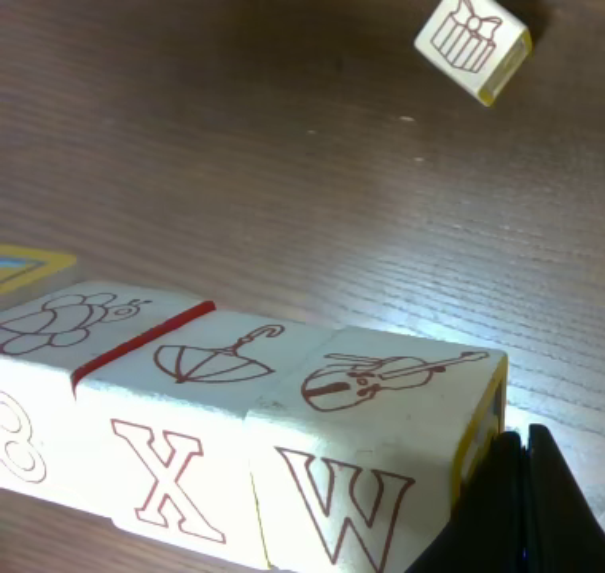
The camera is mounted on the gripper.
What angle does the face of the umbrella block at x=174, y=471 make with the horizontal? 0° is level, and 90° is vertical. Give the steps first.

Normal (right, down, forward): [-0.55, 0.33, -0.77]
Up: [-0.47, 0.16, -0.86]
Result: 12°

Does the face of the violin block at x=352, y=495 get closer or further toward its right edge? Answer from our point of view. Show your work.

Normal (right, down, forward): [-0.52, 0.33, -0.79]
Result: closer

